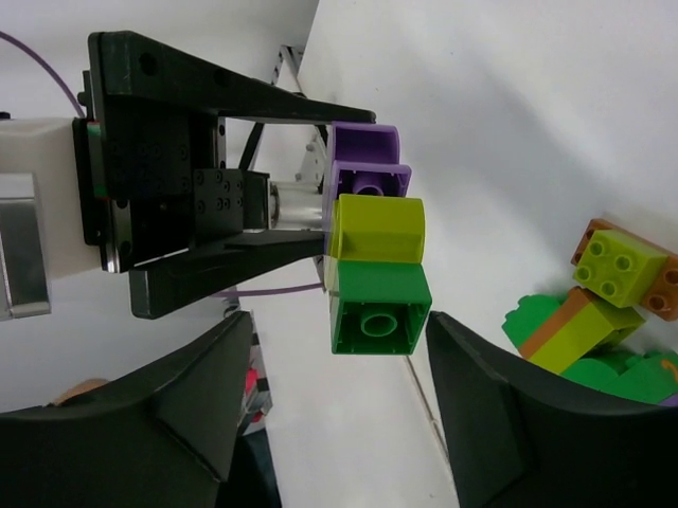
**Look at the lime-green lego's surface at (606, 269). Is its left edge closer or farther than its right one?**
farther

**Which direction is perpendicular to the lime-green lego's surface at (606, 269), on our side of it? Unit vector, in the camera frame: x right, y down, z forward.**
(-0.89, 0.01, -0.45)

